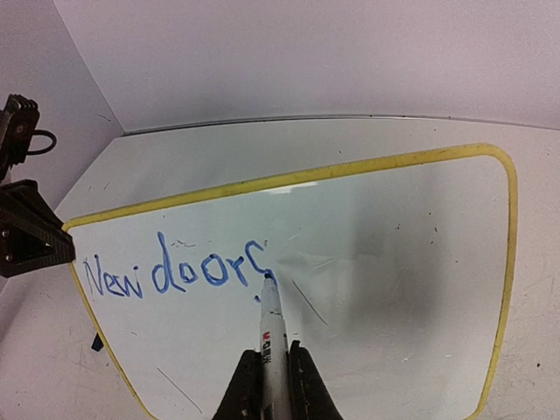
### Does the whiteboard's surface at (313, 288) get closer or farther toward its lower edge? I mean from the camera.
farther

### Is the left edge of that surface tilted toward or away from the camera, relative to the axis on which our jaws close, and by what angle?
away from the camera by 13°

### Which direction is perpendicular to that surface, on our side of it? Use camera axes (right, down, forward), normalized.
[-0.20, 0.25, -0.95]

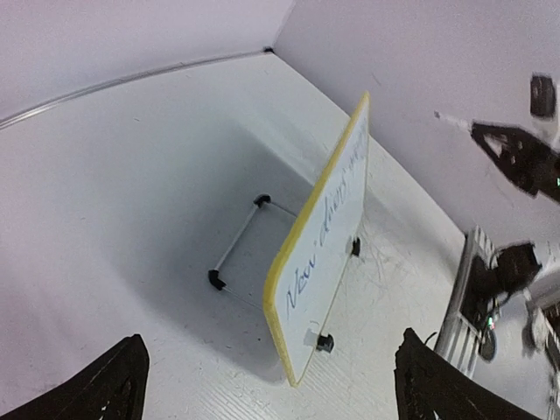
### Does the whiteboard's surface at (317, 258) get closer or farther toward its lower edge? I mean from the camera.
farther

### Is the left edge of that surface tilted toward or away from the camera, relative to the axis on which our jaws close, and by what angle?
toward the camera by 64°

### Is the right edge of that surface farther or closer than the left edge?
farther

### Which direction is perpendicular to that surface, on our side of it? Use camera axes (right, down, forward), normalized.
[0.91, 0.19, -0.38]

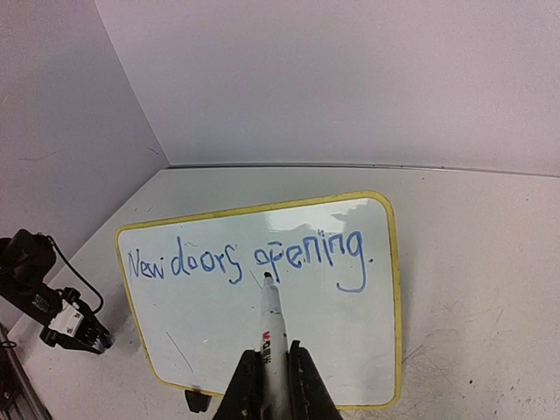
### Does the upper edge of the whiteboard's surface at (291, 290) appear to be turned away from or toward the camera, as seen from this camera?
toward the camera

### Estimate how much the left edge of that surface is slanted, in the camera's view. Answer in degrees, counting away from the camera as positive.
17

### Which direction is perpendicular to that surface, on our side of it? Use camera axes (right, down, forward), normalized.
[-0.31, 0.12, -0.94]

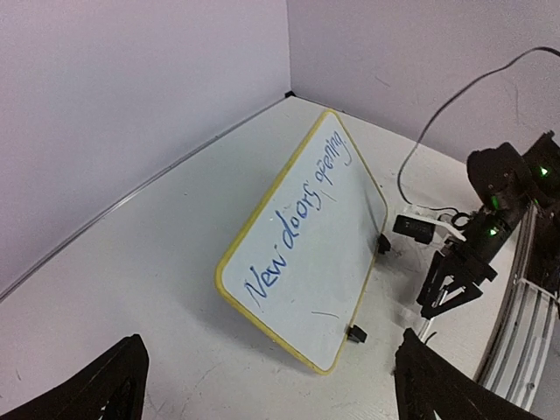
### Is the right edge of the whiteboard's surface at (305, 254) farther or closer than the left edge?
farther

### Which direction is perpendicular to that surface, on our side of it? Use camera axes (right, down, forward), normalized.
[0.71, -0.13, -0.69]

